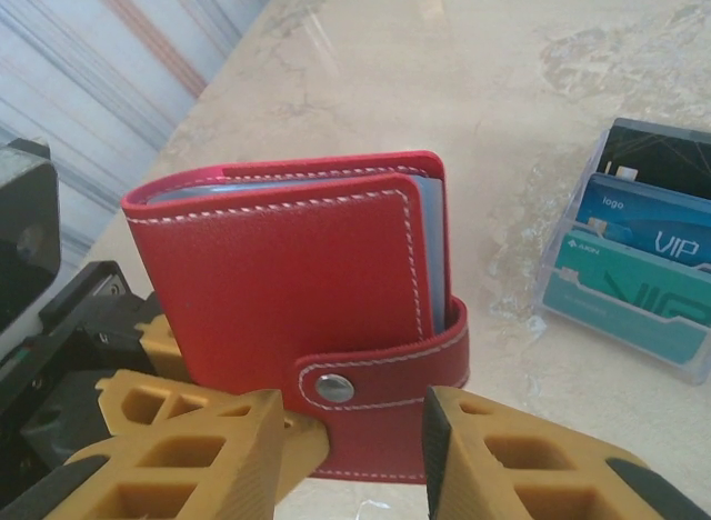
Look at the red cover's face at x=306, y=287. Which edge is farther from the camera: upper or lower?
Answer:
the lower edge
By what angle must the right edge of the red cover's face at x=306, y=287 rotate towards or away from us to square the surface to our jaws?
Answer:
turn it away from us by 6°
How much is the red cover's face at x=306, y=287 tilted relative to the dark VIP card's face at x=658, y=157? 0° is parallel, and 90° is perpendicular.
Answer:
36°
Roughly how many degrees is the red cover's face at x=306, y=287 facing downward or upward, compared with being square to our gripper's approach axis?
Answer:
downward by 1°
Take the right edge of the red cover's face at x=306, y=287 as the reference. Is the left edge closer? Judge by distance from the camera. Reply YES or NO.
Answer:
NO
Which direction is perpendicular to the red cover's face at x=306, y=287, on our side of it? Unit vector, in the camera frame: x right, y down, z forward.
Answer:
x=-0.12, y=0.49, z=-0.86
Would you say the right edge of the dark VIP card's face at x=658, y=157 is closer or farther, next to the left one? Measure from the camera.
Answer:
closer
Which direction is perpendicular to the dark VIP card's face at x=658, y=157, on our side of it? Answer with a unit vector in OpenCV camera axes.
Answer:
x=-0.68, y=0.31, z=-0.67
